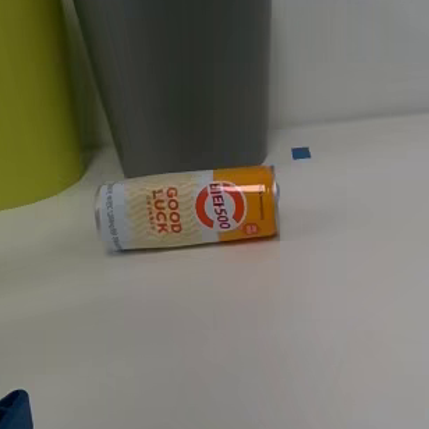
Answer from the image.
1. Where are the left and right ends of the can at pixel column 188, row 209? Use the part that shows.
column 96, row 222 and column 278, row 197
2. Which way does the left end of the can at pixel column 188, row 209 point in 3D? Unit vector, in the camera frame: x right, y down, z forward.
(-0.99, 0.14, 0.10)
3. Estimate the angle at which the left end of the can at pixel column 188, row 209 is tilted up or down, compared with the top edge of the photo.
Down by 8 deg
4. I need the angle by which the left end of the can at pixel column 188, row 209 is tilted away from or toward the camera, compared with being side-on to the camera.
Away from the camera by 9 deg
